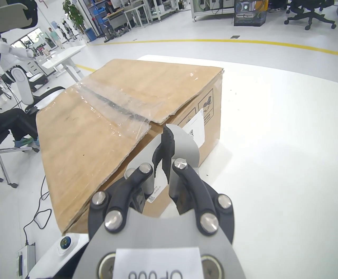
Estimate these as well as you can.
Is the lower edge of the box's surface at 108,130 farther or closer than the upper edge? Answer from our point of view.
Closer.
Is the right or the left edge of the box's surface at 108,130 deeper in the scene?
The left edge.
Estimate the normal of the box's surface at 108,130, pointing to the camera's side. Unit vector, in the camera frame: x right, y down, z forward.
(-0.27, -0.53, -0.80)
